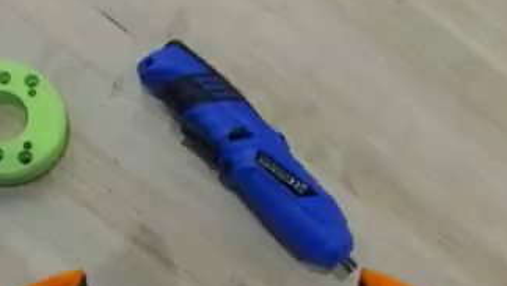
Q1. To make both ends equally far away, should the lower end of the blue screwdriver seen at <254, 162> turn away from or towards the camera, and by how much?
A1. turn it away from the camera by 10 degrees

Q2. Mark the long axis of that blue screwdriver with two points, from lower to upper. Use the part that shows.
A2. <351, 272> and <153, 48>

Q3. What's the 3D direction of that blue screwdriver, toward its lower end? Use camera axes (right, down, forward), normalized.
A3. [0.66, 0.73, -0.19]

